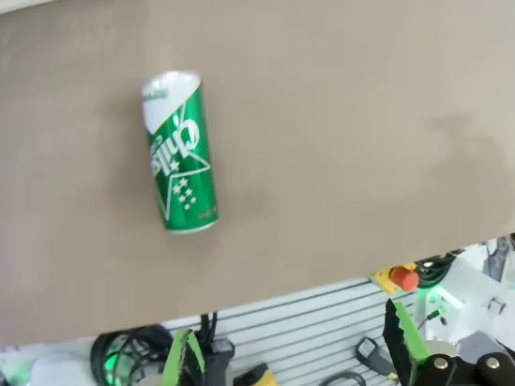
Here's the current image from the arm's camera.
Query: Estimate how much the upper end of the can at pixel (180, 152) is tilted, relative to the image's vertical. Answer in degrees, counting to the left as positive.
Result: 7
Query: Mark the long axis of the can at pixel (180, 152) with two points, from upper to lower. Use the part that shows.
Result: (172, 71) and (191, 232)
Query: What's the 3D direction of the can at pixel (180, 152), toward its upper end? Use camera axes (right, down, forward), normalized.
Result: [-0.09, -0.97, -0.24]
